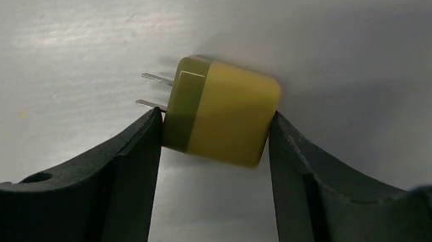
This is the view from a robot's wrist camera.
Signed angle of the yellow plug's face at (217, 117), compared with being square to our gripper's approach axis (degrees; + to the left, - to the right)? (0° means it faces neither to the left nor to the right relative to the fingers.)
4
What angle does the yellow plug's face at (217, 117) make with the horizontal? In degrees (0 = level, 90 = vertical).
2°
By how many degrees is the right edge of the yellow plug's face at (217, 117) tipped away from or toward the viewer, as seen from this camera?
toward by 6°
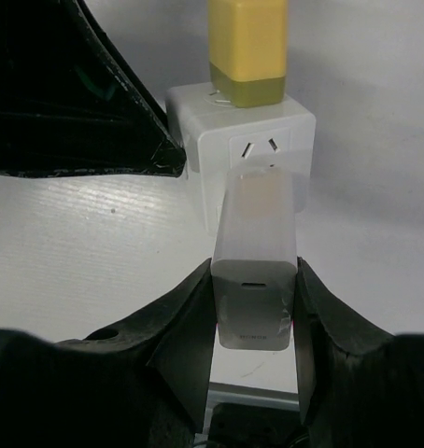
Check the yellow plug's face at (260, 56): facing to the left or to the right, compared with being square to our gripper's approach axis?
right
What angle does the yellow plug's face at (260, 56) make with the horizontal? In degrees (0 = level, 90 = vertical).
30°
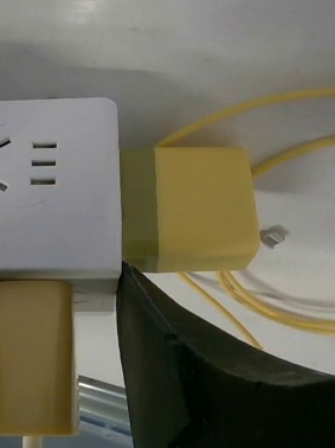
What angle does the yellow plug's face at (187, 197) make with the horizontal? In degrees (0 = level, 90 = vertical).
69°
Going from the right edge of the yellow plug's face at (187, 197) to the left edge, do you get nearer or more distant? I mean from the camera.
nearer
